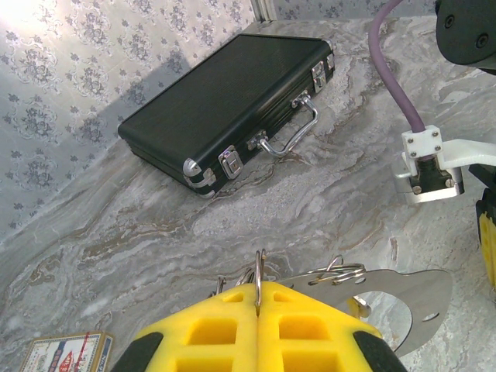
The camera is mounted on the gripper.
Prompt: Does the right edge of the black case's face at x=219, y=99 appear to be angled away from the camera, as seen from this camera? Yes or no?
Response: No.

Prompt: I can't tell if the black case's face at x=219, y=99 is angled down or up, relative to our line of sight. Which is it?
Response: Up.

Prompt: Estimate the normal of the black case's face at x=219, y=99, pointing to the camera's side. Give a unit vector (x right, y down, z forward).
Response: x=-0.29, y=-0.64, z=-0.71

